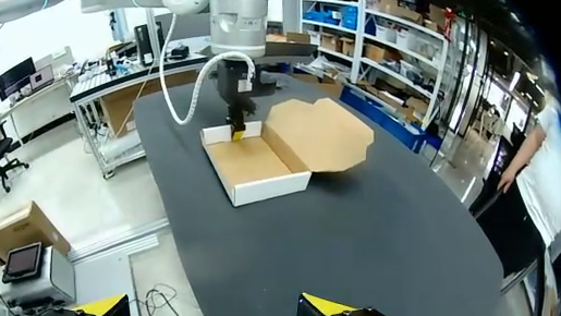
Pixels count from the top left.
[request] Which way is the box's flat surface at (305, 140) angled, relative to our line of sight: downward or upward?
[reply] up
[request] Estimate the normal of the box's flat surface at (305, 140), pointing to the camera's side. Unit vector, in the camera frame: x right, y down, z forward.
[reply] x=-0.13, y=-0.72, z=-0.69
